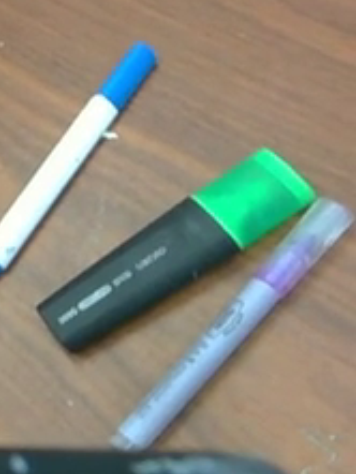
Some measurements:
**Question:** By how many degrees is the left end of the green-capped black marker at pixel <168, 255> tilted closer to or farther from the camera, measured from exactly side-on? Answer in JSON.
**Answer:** {"direction": "closer", "degrees": 5}

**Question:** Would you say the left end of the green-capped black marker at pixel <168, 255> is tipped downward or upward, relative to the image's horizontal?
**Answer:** down

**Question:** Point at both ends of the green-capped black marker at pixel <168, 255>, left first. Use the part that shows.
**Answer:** <52, 330> and <297, 172>

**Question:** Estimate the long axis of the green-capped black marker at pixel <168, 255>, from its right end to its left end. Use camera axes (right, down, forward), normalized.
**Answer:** (-0.80, 0.60, -0.10)

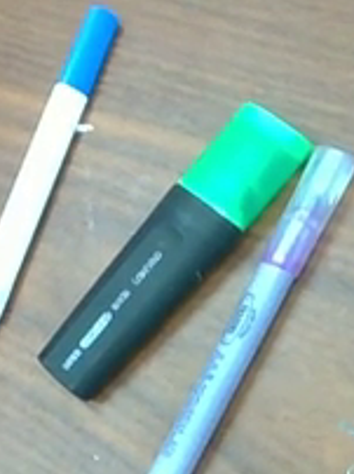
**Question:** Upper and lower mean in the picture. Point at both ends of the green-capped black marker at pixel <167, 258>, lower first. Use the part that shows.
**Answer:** <62, 383> and <282, 120>

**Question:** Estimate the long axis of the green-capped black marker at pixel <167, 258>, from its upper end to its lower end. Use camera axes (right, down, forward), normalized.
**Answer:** (-0.62, 0.78, -0.01)

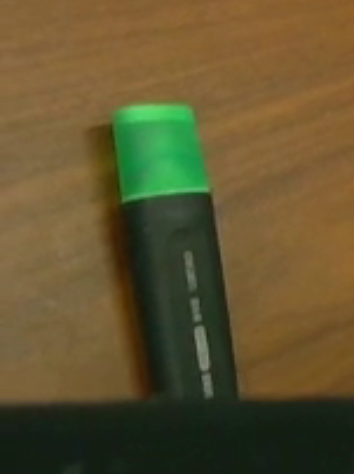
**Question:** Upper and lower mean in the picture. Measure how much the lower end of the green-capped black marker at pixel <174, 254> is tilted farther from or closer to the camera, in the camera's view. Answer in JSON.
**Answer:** {"direction": "closer", "degrees": 7}

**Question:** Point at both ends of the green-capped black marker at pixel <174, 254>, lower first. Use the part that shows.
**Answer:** <201, 408> and <148, 103>

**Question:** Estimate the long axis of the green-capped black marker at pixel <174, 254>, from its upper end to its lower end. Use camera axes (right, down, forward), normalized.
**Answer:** (0.19, 0.97, -0.14)

